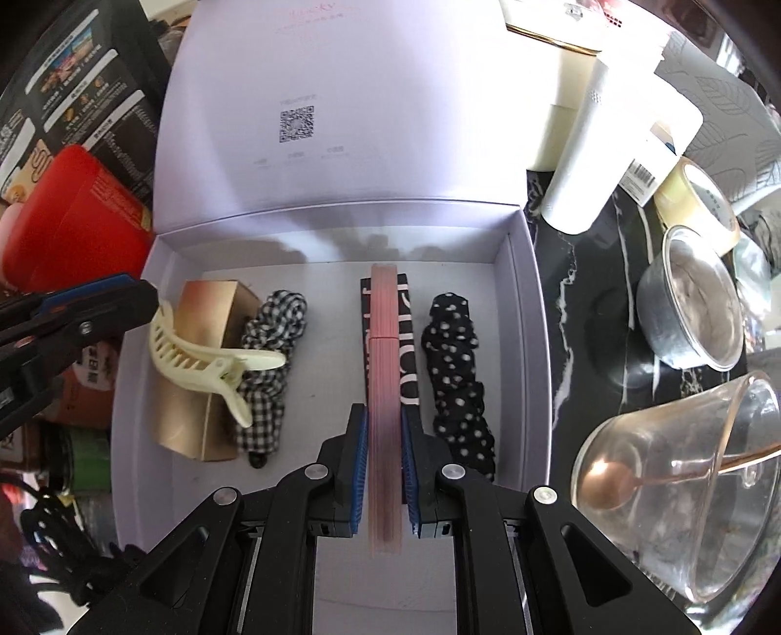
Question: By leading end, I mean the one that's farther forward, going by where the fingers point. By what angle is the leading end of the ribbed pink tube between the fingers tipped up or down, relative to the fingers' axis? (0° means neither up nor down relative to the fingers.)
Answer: up by 59°

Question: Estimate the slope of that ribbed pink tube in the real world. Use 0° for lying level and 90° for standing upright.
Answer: 0°

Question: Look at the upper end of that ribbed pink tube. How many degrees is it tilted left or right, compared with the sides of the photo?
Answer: left by 1°

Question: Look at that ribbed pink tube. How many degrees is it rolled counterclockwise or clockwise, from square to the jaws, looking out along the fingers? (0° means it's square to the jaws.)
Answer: counterclockwise by 1°

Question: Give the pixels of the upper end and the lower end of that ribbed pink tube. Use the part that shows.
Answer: (382,264) and (385,554)

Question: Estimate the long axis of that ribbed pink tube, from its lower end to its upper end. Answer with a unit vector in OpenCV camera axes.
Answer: [-0.02, -0.94, 0.33]

